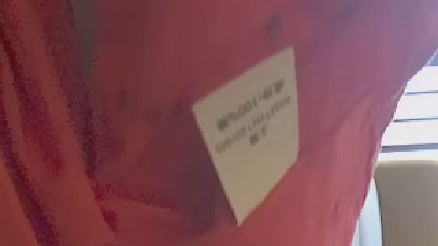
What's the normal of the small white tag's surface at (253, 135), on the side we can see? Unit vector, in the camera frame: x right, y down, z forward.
(0.62, 0.19, -0.76)
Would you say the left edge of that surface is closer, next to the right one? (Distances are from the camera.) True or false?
True.
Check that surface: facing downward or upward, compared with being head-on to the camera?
Downward.
